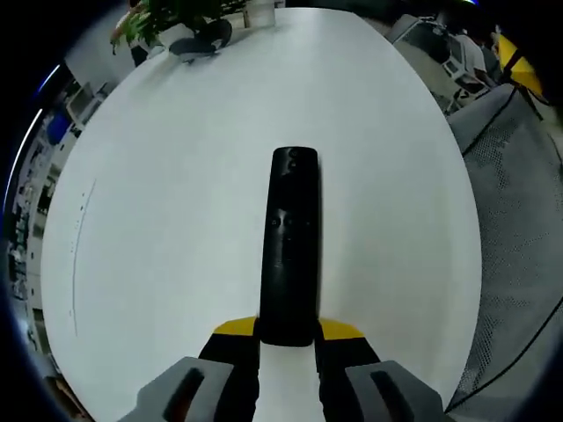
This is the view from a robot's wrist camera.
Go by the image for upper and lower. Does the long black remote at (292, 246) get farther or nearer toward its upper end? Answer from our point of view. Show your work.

Ends: upper (298, 147); lower (284, 346)
Axis, lower to upper (right, down, forward): (0.09, -0.93, 0.35)
Result: farther

